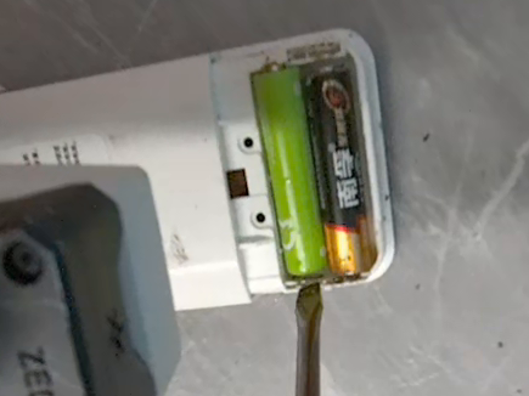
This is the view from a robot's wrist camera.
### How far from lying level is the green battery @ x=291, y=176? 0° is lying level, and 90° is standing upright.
3°

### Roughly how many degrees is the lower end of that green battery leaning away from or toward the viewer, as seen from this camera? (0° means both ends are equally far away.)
3° away

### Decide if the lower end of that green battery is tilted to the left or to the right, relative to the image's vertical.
right

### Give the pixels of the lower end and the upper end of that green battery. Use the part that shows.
x=310, y=280 and x=271, y=66

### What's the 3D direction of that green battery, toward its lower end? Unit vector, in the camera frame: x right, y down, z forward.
[0.20, 0.98, 0.06]

